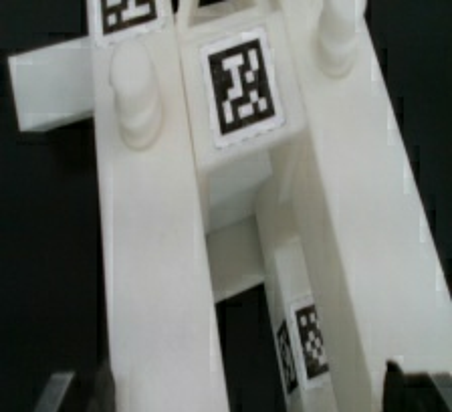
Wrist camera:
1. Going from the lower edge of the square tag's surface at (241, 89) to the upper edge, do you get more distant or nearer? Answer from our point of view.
more distant
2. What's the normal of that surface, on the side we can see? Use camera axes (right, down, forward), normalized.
(0.02, -0.35, -0.94)
